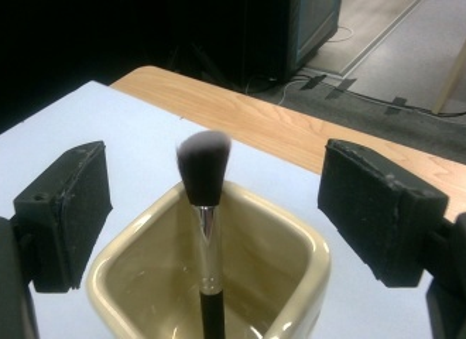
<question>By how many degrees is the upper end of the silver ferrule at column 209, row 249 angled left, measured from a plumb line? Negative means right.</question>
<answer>-11</answer>
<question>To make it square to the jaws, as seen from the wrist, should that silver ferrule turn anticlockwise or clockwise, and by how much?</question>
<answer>Turn it 3° clockwise.</answer>
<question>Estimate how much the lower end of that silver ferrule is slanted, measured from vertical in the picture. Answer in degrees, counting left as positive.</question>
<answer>-3</answer>
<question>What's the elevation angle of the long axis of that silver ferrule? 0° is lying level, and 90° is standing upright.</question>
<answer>56°.</answer>
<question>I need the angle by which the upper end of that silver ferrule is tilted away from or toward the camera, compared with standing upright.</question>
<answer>33° away.</answer>
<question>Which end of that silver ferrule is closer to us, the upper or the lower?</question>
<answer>Upper.</answer>
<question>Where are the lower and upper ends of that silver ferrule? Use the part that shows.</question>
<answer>column 211, row 294 and column 207, row 206</answer>
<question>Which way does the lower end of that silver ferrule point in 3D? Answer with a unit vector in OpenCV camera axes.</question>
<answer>(0.03, 0.98, 0.21)</answer>
